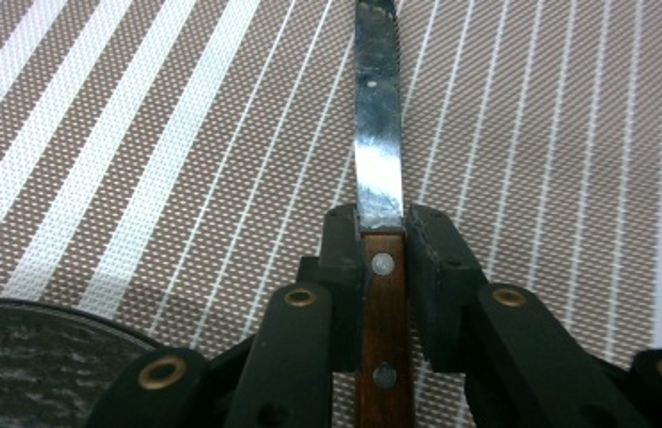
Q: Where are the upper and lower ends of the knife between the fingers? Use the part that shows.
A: (371,0) and (390,425)
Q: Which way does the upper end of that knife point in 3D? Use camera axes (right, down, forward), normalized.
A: x=-0.01, y=-0.96, z=0.27
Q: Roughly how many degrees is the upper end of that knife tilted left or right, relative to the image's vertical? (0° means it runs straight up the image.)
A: left by 3 degrees
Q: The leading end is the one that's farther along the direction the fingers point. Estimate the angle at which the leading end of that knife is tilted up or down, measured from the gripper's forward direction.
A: up by 56 degrees
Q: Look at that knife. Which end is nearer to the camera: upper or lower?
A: lower
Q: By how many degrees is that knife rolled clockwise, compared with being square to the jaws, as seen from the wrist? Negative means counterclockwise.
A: -2
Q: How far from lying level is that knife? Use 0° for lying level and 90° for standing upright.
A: 1 degree
